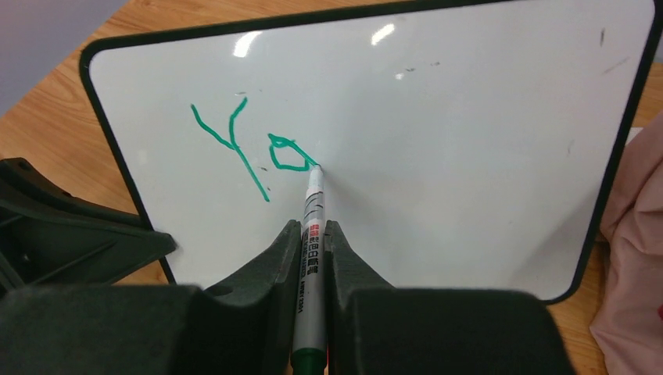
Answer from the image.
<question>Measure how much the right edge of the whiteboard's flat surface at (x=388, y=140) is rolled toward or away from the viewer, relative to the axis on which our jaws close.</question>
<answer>toward by 2°</answer>
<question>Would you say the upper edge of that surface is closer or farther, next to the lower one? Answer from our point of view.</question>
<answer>closer</answer>
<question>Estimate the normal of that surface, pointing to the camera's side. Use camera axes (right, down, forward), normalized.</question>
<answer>(-0.02, 0.51, -0.86)</answer>
